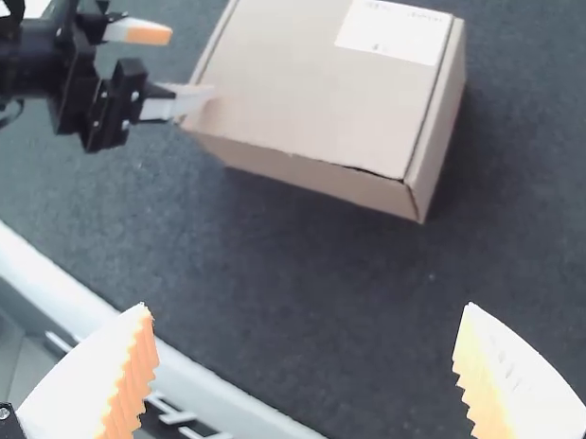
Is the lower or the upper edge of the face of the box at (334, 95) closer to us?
Lower
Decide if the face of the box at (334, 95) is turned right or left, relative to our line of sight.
Left
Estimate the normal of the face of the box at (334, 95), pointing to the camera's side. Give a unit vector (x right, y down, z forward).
x=-0.34, y=-0.22, z=-0.92
